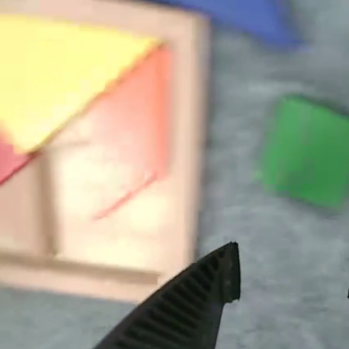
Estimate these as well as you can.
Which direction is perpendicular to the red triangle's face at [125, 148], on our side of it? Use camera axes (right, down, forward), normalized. [-0.27, 0.37, -0.89]
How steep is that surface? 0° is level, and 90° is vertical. 6°.
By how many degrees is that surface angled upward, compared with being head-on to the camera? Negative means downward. -20
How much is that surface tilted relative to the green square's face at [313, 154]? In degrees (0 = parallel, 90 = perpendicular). 8°.
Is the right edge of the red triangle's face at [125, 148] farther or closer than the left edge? Closer.
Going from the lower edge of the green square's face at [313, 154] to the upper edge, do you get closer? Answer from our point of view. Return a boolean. True
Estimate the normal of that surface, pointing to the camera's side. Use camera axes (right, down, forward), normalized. [-0.18, 0.29, -0.94]
